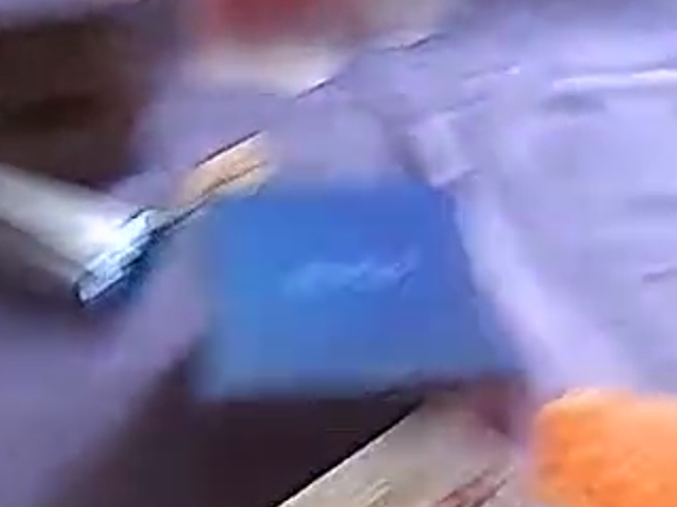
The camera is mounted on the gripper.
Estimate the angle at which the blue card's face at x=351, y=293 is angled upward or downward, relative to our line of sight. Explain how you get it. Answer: Normal (right, down, forward): [0.02, -0.73, -0.68]
Result: upward by 45 degrees
